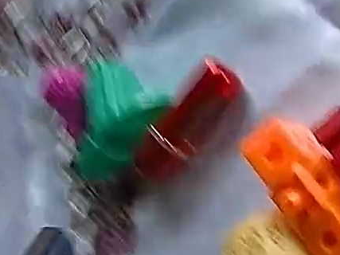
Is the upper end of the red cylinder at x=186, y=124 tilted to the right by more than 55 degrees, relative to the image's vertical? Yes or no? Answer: No.
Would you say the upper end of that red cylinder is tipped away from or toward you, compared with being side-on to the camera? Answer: Toward me.
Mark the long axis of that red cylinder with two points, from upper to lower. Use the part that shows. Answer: x=229, y=68 and x=143, y=179
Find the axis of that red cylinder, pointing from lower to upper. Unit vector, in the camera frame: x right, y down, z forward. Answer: (0.59, -0.77, -0.23)
